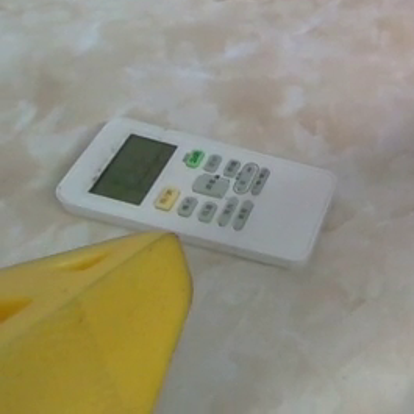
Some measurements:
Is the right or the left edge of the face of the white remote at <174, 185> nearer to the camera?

the right edge

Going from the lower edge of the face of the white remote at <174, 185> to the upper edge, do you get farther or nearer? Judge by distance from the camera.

farther

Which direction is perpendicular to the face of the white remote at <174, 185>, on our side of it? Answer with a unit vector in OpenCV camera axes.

[-0.15, -0.48, -0.86]

